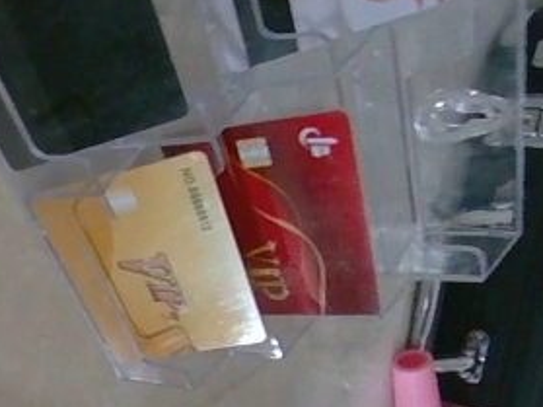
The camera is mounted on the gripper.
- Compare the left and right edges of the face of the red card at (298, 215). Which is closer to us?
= Right.
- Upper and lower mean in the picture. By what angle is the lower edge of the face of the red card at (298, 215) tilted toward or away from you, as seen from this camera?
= Away by 44 degrees.
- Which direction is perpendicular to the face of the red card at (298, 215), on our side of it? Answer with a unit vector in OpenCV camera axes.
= [-0.19, 0.68, -0.71]
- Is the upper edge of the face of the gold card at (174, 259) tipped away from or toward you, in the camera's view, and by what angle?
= Toward by 44 degrees.
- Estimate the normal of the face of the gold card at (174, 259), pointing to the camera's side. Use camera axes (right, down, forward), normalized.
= [0.01, 0.65, -0.76]
